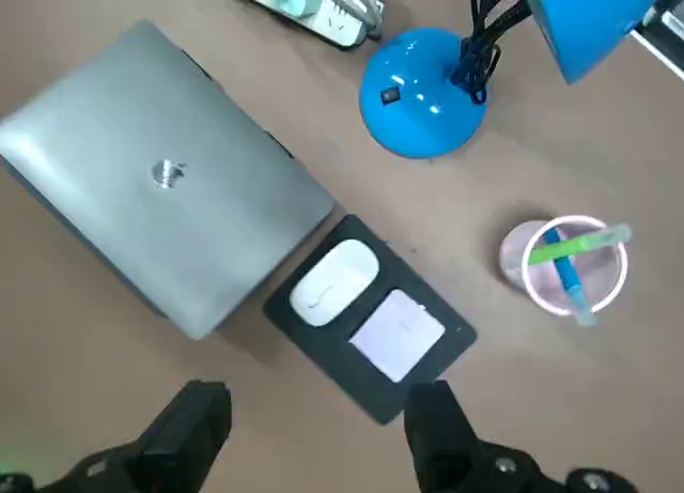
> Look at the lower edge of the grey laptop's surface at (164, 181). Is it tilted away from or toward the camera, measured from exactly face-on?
Toward.
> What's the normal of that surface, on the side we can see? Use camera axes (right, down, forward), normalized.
[0.12, -0.17, -0.98]
